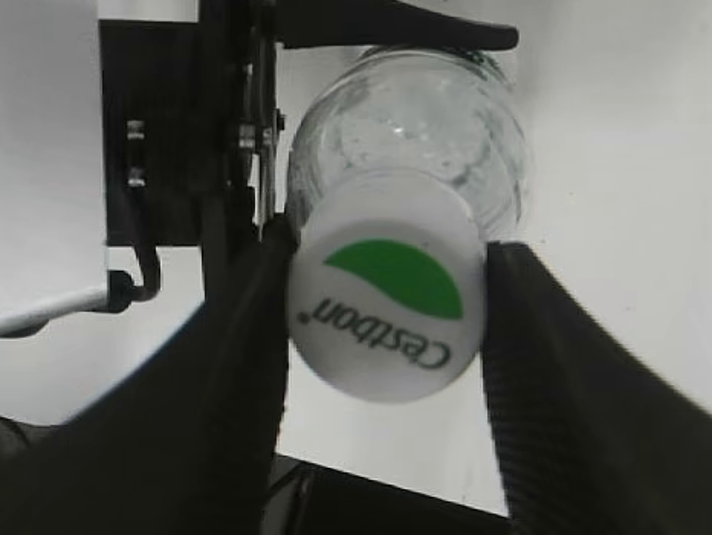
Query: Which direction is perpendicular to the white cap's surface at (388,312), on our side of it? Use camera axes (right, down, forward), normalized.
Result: x=-0.14, y=0.41, z=-0.90
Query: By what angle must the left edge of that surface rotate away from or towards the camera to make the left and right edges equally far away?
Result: Turn it towards the camera by 7 deg.
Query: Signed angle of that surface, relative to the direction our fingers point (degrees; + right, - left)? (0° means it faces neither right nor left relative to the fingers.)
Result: -7
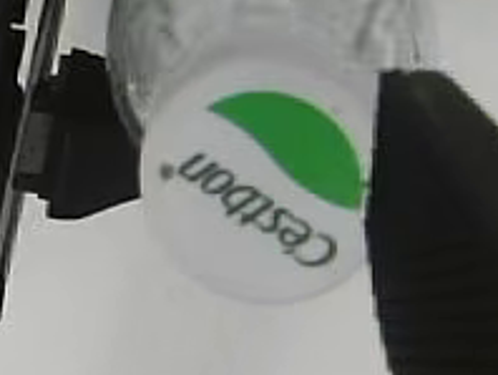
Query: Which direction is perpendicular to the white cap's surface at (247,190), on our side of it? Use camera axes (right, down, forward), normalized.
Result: x=-0.07, y=0.35, z=-0.93
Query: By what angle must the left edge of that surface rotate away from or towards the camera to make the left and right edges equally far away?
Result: Turn it towards the camera by 4 deg.
